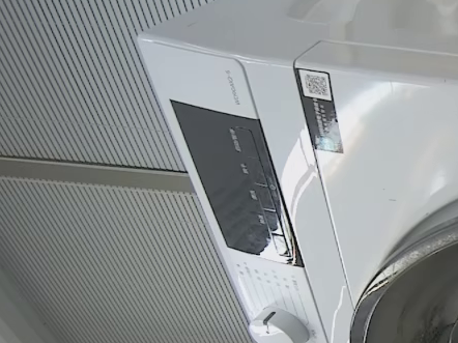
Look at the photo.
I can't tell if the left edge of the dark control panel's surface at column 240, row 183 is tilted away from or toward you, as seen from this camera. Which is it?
Away.

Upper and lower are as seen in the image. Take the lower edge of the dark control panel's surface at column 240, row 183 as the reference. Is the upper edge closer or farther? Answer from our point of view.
Closer.

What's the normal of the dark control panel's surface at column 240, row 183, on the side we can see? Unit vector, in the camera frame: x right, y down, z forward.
(-0.61, 0.49, -0.63)

